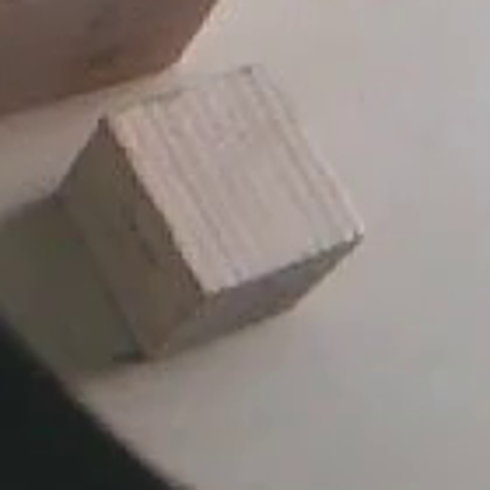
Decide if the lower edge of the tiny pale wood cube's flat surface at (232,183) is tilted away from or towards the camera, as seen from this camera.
towards

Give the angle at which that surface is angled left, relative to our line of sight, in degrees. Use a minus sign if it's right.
-20

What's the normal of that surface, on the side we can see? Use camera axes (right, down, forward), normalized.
x=0.31, y=-0.40, z=-0.86

